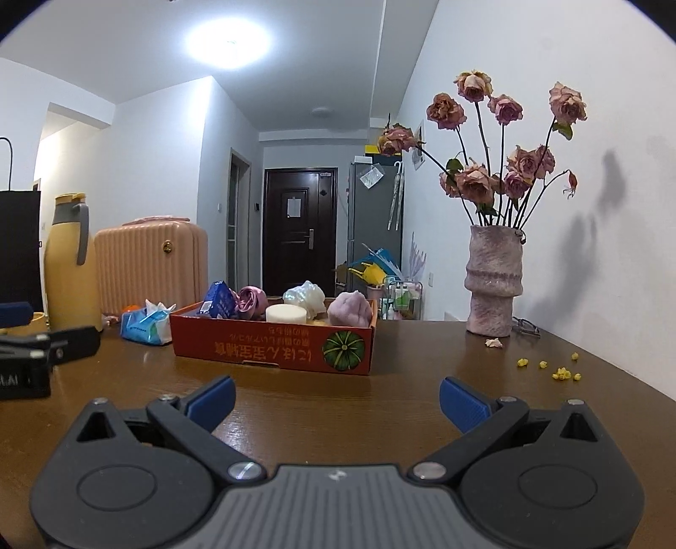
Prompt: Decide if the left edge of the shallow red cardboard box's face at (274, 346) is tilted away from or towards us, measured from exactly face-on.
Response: away from us

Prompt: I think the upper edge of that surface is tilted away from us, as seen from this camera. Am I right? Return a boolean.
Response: false

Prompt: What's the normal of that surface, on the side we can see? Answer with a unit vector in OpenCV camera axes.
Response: (-0.13, 0.14, -0.98)

